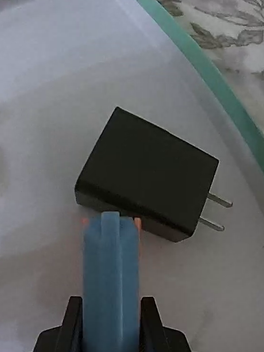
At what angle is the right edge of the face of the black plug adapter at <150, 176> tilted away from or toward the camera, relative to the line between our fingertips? away by 2°
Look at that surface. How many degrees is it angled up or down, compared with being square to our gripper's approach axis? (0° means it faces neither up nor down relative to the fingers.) up by 25°
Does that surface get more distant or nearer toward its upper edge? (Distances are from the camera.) more distant
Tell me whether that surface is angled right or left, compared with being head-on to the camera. right
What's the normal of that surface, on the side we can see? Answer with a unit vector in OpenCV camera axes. (0.12, -0.34, -0.93)
